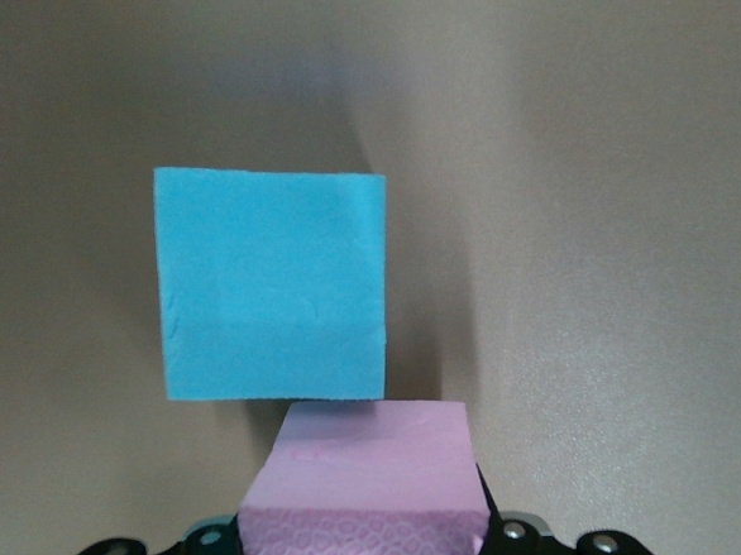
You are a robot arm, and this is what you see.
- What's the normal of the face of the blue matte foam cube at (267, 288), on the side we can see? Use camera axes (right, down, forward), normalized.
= (-0.04, 0.09, -0.99)
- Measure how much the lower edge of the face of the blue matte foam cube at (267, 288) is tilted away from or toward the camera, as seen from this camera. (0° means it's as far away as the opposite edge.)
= 7° away from the camera
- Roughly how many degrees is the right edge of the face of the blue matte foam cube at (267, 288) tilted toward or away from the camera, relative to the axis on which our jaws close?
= 1° away from the camera
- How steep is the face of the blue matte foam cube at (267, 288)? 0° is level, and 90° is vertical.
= 5°
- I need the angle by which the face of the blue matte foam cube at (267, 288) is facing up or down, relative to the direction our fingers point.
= 2° down
